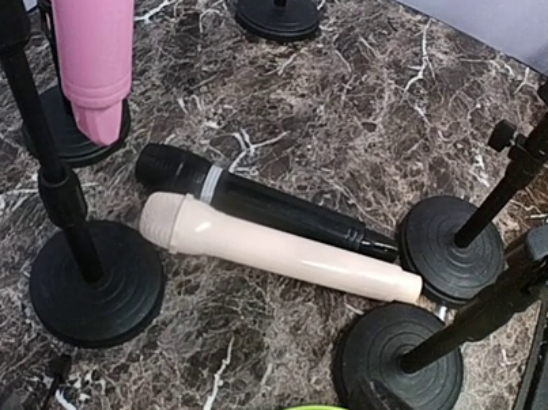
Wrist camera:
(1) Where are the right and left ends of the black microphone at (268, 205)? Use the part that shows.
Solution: (397, 253) and (139, 157)
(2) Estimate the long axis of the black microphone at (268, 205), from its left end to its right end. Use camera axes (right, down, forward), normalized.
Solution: [0.94, 0.35, 0.02]
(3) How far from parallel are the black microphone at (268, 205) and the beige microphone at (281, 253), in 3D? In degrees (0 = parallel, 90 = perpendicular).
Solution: 7°.
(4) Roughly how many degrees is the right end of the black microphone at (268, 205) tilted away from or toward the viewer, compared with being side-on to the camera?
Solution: Away by 1°.
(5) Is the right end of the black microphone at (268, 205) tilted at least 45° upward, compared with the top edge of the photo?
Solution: No.
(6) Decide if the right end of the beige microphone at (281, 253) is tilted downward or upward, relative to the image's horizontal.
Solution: Down.
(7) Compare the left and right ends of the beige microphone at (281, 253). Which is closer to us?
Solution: Left.
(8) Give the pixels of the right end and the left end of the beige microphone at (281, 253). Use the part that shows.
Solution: (421, 290) and (142, 213)
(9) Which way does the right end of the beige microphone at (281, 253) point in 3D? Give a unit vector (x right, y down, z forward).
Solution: [0.95, 0.28, 0.12]
